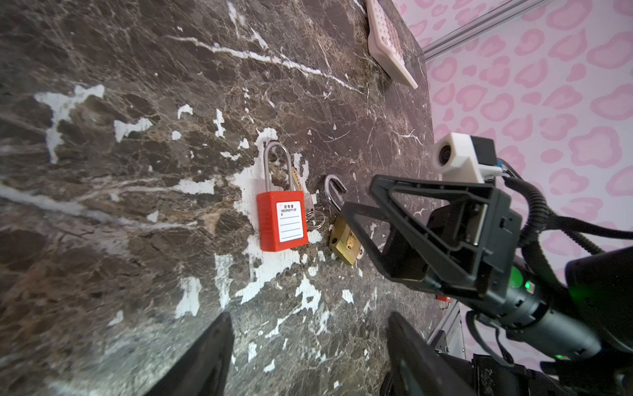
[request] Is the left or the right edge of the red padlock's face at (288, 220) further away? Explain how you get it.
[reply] Normal (right, down, forward): [0.75, -0.12, -0.66]
Result: right
